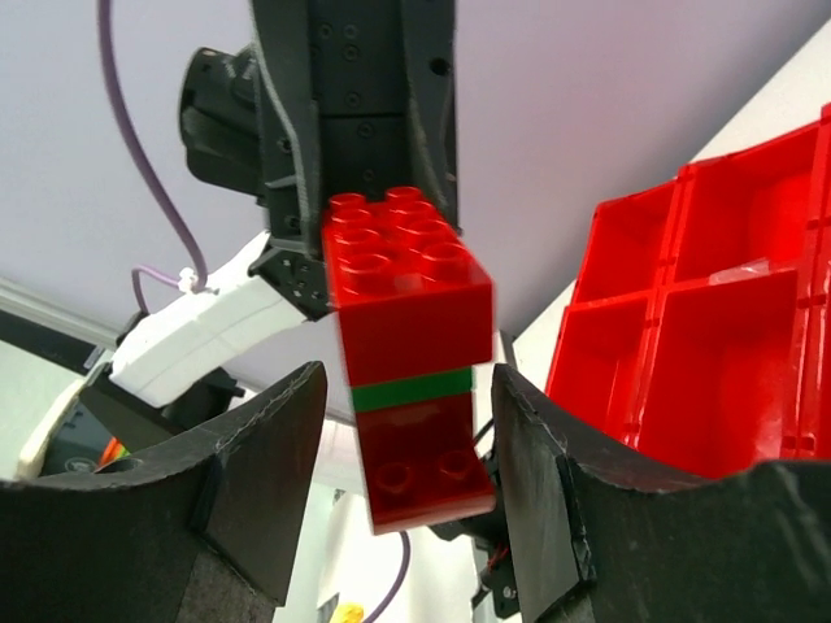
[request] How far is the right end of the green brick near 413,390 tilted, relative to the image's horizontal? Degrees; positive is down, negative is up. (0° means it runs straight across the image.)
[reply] -11
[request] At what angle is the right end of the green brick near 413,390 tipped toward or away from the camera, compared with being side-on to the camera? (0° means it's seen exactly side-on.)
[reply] 4° away from the camera
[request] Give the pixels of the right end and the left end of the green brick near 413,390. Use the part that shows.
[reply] 473,378 and 352,401
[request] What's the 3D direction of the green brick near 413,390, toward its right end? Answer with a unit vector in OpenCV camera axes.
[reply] x=0.98, y=-0.17, z=0.11
